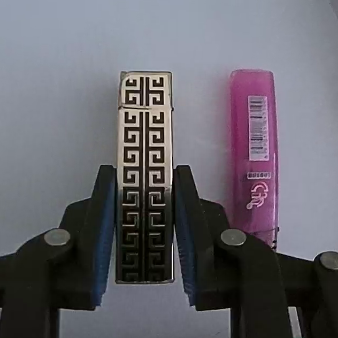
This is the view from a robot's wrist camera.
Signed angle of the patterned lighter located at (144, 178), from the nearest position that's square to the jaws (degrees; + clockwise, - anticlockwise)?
1
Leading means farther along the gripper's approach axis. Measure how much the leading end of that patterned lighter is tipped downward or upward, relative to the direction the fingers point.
53 deg upward.
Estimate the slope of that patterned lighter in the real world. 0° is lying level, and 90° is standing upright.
3 deg.
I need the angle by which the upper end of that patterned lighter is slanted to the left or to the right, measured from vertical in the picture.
1 deg to the right.
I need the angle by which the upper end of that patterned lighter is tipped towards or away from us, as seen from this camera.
7 deg away from us.
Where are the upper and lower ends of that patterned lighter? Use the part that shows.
(145, 71) and (142, 283)
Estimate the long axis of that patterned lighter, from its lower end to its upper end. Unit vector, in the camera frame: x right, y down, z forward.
x=0.00, y=-0.99, z=0.14
